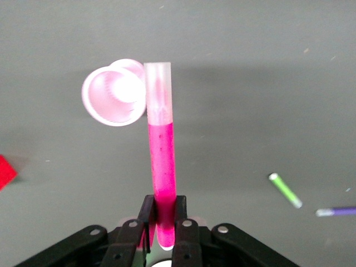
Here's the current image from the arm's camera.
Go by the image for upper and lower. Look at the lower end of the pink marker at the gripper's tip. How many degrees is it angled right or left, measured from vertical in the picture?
4 deg right

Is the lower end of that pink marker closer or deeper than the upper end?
deeper

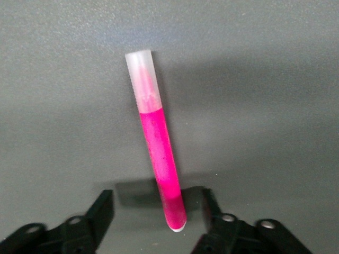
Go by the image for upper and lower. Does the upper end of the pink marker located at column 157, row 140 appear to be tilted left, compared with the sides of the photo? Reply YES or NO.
YES

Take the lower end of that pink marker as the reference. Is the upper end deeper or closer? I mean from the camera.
closer

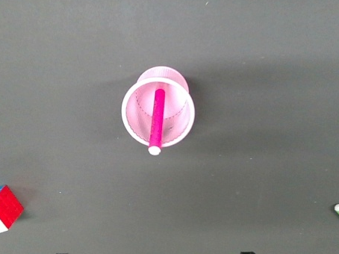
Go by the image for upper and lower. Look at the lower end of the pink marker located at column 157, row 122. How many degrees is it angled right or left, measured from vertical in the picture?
6 deg left

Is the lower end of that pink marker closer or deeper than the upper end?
closer

